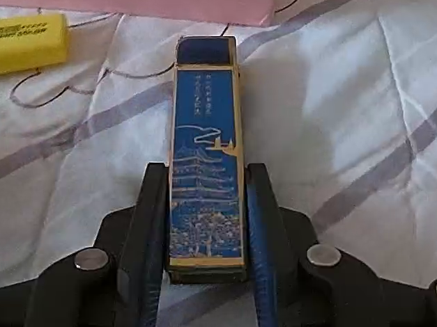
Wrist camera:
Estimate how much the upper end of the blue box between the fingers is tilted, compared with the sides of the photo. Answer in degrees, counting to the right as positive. -1
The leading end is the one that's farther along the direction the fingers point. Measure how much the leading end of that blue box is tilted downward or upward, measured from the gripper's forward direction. Up by 34°
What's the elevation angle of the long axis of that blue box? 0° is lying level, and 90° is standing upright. 1°
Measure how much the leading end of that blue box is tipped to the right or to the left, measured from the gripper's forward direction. Left by 1°
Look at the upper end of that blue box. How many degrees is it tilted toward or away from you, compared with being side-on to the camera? Away by 32°
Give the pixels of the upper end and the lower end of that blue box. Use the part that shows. (x=203, y=37) and (x=209, y=282)
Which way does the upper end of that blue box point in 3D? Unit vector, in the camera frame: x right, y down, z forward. [-0.04, -0.87, 0.49]
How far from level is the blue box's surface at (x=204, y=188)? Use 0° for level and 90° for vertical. 2°
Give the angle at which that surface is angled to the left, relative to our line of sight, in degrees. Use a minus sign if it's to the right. -1
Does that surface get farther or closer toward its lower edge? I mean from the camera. Closer
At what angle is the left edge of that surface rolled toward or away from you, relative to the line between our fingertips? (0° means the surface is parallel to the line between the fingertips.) 0°
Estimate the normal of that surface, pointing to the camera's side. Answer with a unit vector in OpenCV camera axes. [0.04, -0.48, -0.87]
